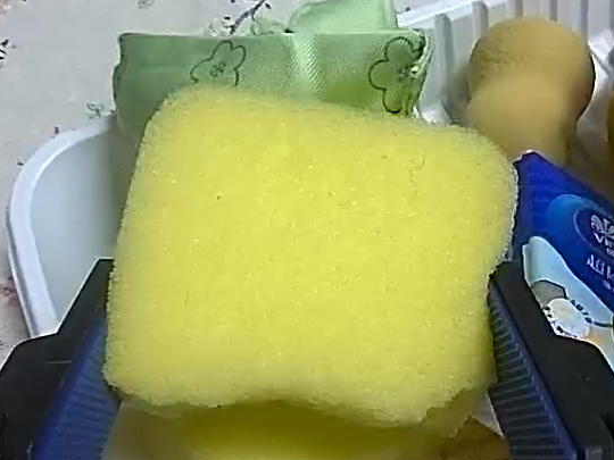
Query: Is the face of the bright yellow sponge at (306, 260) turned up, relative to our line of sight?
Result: yes
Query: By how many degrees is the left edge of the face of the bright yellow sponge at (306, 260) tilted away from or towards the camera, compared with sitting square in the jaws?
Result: towards the camera by 5 deg
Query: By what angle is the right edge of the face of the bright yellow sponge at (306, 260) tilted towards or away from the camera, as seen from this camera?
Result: away from the camera by 6 deg
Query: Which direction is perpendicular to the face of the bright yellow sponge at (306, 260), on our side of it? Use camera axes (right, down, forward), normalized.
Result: (0.11, -0.29, -0.95)
